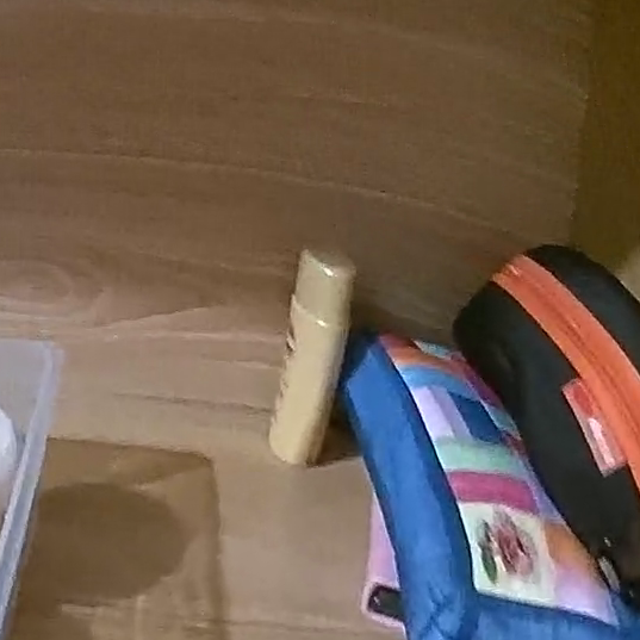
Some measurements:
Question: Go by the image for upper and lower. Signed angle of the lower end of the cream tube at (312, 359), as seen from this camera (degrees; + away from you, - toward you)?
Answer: 24

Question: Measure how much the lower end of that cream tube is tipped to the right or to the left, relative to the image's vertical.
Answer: To the left by 10°.

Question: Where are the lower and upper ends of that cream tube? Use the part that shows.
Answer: (291, 466) and (328, 252)

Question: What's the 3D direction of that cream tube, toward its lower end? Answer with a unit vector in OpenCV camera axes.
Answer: (-0.18, 0.92, 0.36)

